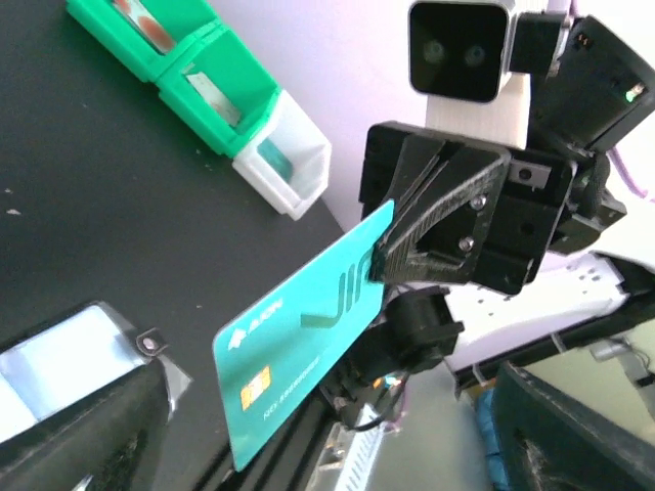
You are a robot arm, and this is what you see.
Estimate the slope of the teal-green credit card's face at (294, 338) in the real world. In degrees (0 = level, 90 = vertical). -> 48 deg
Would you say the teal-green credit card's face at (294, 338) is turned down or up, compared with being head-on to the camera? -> Down
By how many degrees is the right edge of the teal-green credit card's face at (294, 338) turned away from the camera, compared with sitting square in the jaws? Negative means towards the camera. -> 56
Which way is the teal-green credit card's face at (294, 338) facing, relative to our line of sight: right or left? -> Right
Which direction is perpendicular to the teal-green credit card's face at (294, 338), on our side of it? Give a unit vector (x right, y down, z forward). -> (0.82, 0.33, -0.48)
